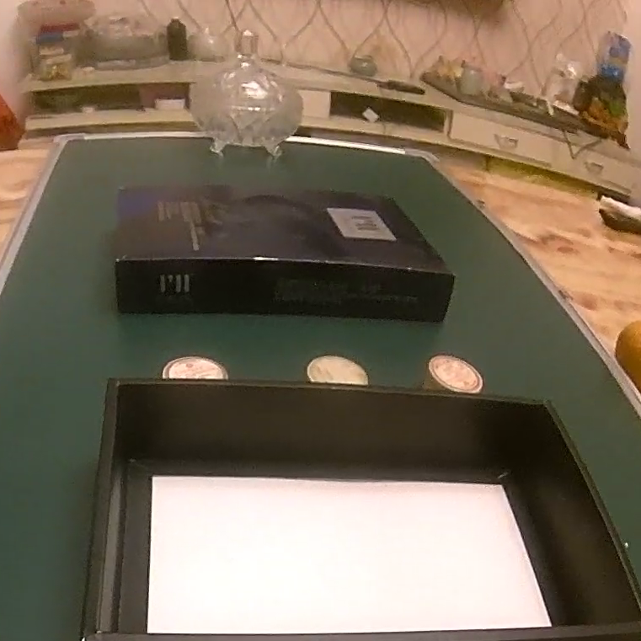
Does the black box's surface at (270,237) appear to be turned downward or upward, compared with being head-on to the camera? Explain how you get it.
Normal (right, down, forward): (0.16, -0.83, -0.53)
Result: Upward
